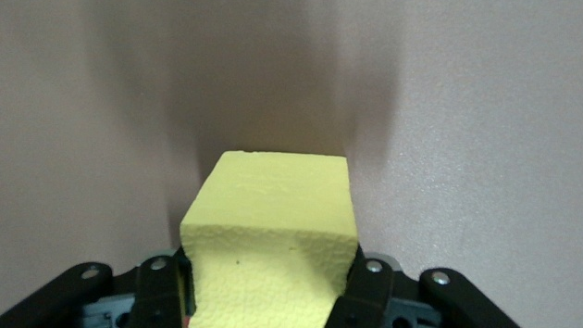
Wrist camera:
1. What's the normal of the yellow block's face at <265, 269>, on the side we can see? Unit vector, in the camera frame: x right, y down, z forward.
x=-0.06, y=0.41, z=-0.91
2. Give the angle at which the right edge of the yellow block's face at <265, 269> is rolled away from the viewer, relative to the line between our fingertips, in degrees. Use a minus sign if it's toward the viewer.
-2
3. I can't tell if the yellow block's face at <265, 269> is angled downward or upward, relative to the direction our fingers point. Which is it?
down
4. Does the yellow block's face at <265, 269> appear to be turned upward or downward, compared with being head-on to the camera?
down
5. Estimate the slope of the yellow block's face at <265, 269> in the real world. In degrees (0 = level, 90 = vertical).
5°
